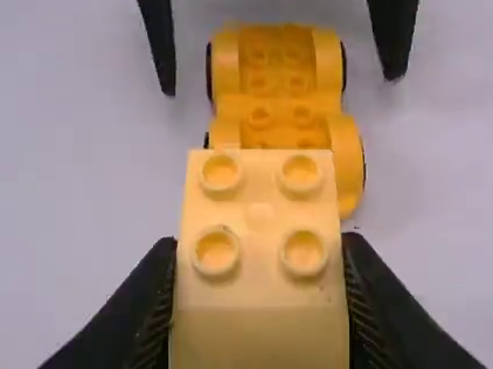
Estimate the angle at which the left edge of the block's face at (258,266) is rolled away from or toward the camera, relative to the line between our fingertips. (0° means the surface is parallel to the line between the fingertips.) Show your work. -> Normal (right, down, forward): [-0.08, -0.43, -0.90]
Line between the fingertips: [1.00, -0.01, -0.05]
Result: 2 degrees away from the camera
